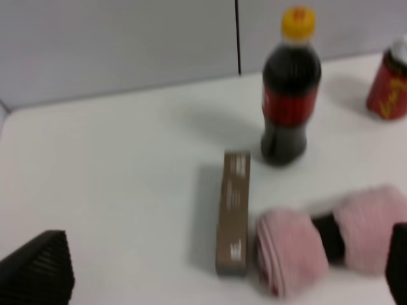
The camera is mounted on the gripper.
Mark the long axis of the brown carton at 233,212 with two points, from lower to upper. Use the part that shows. 230,275 and 236,151
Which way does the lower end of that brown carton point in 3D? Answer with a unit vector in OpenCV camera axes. (-0.08, 0.85, -0.52)
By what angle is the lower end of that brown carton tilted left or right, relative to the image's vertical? left by 2°
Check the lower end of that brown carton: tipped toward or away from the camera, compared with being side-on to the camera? toward
